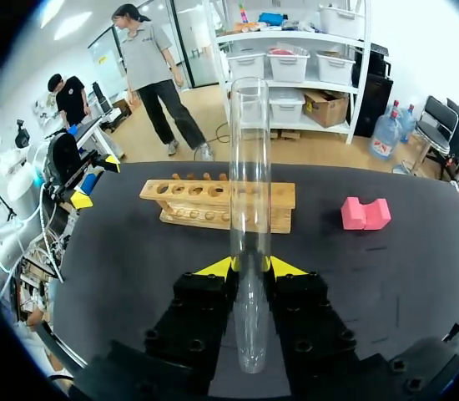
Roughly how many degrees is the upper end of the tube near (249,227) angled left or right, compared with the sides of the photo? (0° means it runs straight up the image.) 1° left
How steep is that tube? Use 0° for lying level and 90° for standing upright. 30°
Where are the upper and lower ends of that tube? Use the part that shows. (248,78) and (254,373)
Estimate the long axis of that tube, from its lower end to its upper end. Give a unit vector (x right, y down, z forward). x=-0.01, y=-1.00, z=0.07
